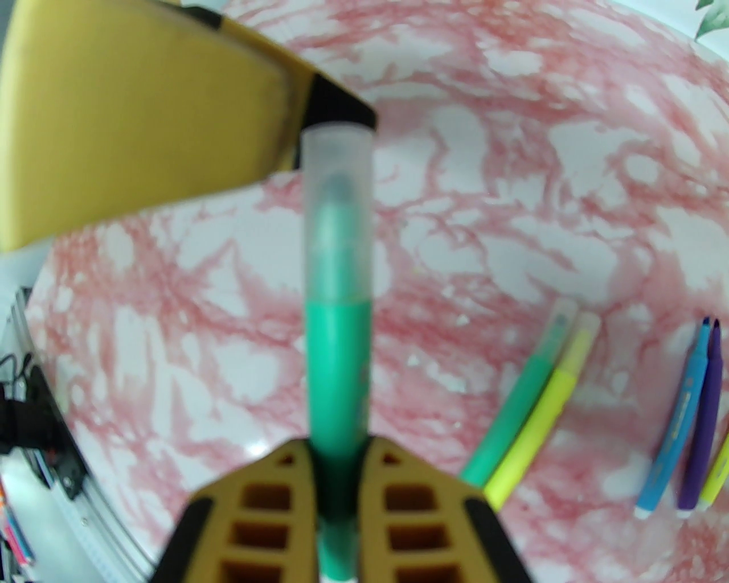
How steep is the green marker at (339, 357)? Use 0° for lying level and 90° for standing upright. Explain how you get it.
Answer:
Ends: upper (339, 123); lower (339, 580)
Axis, lower to upper (right, down, forward): (0.01, -0.99, -0.16)
Up: (-0.32, -0.27, -0.91)
Result: 24 degrees.
